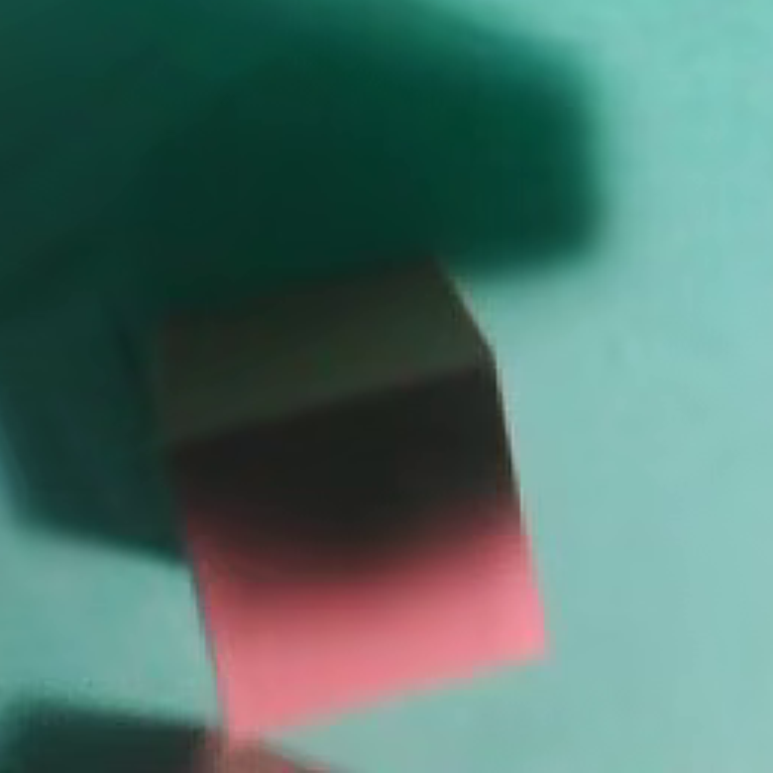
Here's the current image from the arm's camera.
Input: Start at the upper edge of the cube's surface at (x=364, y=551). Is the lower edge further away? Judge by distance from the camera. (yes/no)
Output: Yes.
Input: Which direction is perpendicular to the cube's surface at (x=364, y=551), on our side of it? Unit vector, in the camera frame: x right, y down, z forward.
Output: x=0.16, y=0.35, z=-0.92
